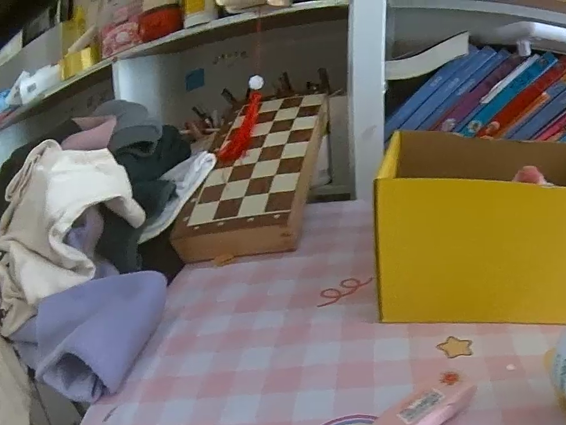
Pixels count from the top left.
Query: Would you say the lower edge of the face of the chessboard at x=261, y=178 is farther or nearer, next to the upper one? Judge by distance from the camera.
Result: Nearer.
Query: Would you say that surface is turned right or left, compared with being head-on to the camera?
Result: Left.
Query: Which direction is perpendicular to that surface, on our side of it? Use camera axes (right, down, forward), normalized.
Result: (-0.24, -0.70, -0.67)
